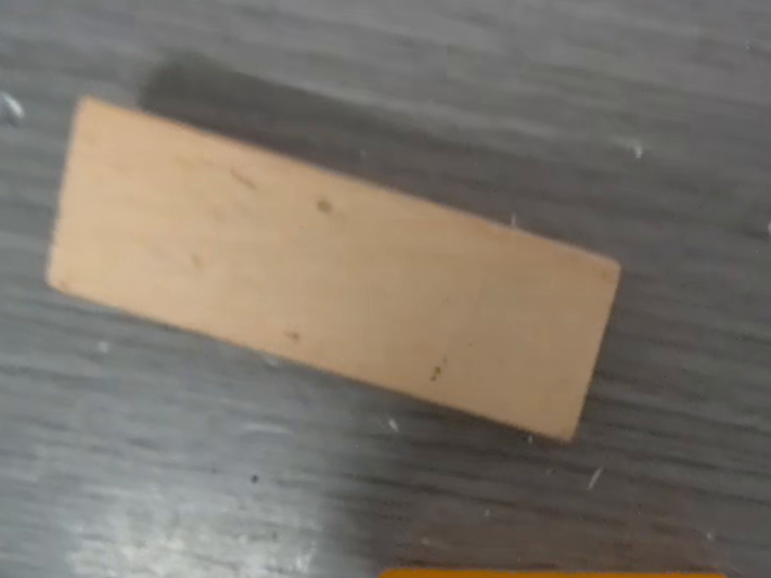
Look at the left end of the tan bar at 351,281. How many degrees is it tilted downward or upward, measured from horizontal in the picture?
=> 19° up
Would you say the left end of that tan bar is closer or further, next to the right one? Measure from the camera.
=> further
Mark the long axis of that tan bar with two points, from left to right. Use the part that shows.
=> 56,181 and 595,363
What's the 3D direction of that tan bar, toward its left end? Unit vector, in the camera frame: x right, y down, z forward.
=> x=-0.94, y=-0.30, z=0.14
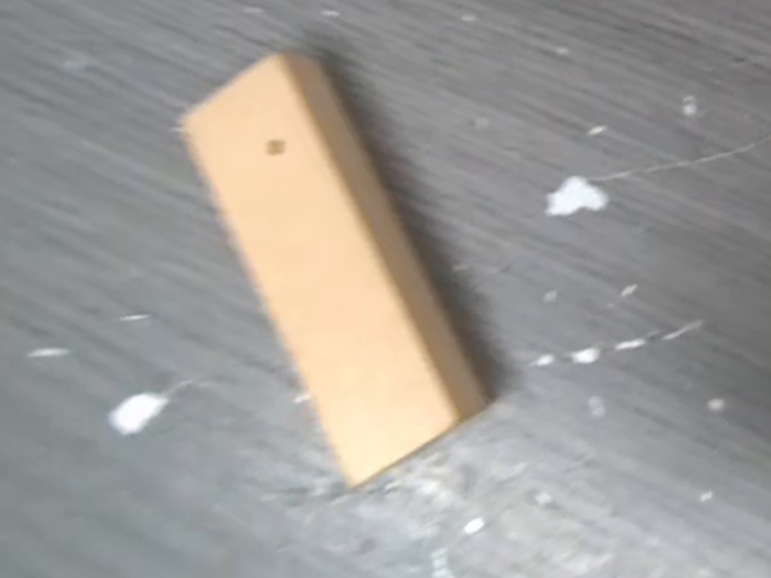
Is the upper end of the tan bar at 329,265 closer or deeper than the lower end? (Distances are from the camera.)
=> deeper
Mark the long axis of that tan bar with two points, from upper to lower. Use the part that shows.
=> 239,68 and 414,454
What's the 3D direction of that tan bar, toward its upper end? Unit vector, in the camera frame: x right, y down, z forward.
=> x=-0.42, y=-0.89, z=0.18
